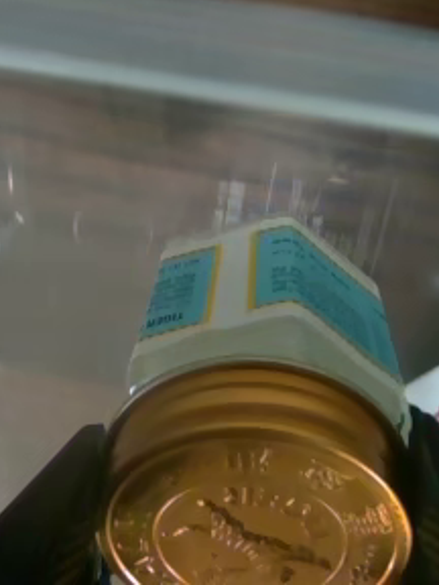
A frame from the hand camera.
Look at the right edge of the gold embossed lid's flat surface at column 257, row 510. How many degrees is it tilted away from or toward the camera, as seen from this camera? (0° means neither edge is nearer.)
0 degrees

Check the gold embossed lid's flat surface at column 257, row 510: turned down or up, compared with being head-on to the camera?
down

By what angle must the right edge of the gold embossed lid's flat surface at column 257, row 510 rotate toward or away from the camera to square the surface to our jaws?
turn it away from the camera by 2 degrees

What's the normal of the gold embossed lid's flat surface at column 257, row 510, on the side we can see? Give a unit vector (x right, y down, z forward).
[-0.05, 0.23, -0.97]

